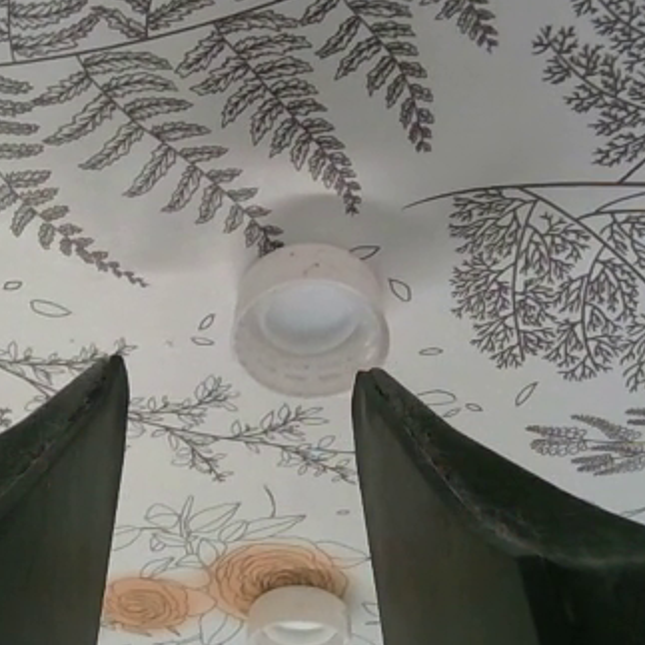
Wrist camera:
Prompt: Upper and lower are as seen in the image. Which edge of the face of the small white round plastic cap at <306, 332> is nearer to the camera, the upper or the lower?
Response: Upper

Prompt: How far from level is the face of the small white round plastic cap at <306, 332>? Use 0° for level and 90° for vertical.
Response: 26°

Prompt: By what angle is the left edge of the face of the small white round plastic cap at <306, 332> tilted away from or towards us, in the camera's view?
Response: Towards by 2°

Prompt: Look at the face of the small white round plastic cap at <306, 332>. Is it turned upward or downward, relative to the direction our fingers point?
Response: Up

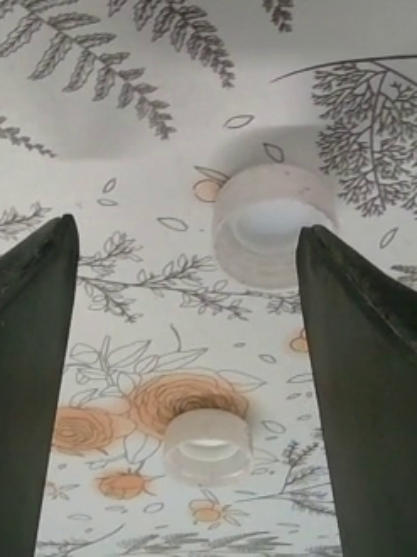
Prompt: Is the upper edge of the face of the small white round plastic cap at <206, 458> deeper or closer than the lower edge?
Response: Closer

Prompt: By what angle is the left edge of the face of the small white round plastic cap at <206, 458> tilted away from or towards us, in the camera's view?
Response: Towards by 1°

